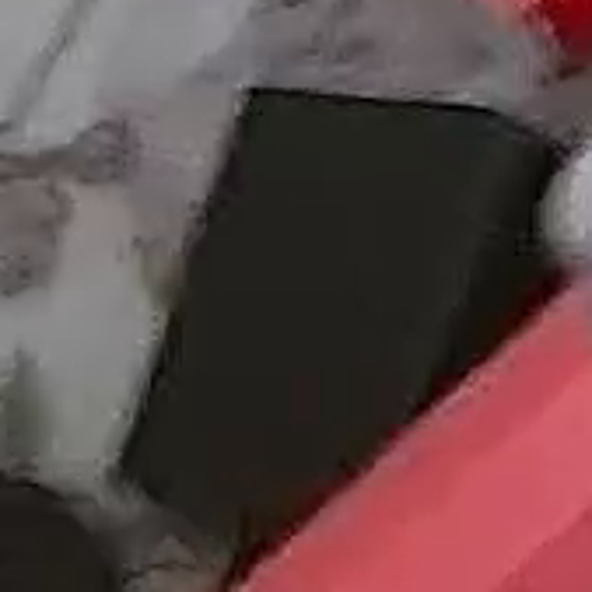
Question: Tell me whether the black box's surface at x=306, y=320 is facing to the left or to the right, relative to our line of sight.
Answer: to the left

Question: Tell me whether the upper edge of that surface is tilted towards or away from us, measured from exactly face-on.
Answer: away from us

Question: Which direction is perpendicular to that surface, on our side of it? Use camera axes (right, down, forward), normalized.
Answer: (-0.51, -0.41, -0.76)

